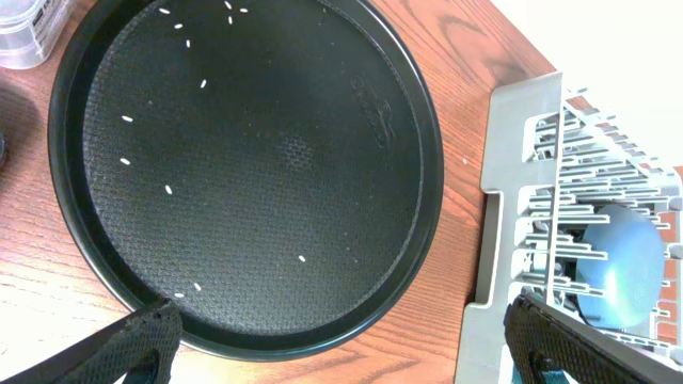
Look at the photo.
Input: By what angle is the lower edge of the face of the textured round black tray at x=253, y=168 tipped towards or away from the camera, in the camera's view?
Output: Towards the camera by 7°.
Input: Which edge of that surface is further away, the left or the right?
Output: The right edge.
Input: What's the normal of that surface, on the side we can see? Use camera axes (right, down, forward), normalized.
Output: (0.54, -0.06, -0.84)
